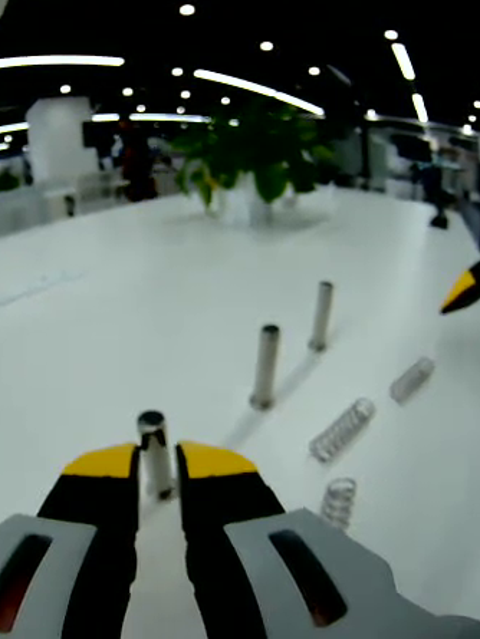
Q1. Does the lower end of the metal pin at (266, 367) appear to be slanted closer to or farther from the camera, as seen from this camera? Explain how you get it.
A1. Ends: lower (260, 409); upper (270, 324)
Axis, upper to lower (right, down, forward): [-0.01, 0.87, 0.50]
Result: Farther

